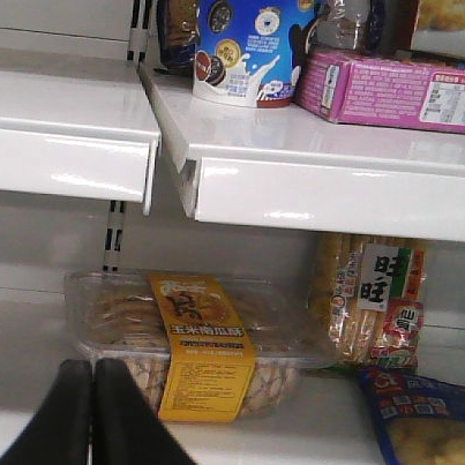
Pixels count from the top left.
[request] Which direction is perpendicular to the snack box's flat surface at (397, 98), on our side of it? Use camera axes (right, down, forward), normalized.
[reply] x=0.20, y=0.35, z=-0.92
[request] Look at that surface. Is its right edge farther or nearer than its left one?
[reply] farther
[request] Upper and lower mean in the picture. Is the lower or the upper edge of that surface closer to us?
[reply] the upper edge
